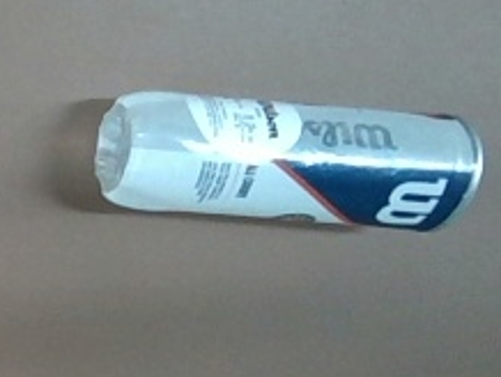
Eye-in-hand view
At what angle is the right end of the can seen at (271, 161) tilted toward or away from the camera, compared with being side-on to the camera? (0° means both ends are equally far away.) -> 27° away
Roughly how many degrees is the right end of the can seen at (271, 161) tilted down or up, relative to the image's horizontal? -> 5° down
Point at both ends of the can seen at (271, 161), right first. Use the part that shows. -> (479, 181) and (97, 144)
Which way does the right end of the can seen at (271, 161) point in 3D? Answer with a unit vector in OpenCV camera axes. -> [0.90, 0.11, 0.43]
